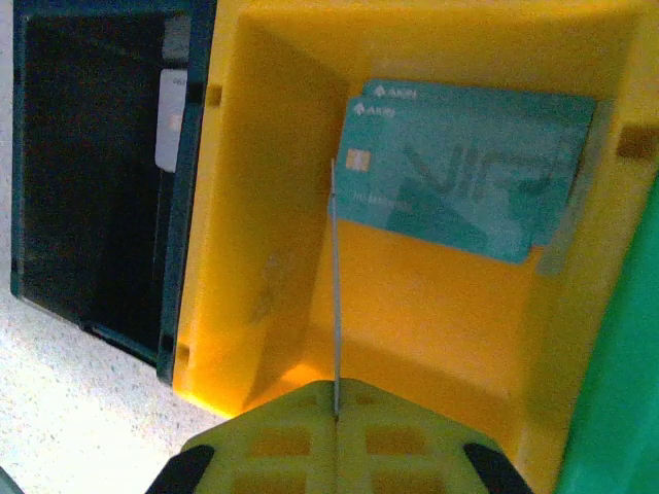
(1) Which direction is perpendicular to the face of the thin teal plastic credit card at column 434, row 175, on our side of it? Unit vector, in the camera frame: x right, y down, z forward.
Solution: x=-0.47, y=0.12, z=-0.87
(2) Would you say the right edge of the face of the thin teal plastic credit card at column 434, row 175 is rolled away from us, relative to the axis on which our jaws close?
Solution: No
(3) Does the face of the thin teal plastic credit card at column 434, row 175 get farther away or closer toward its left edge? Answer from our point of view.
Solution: Farther away
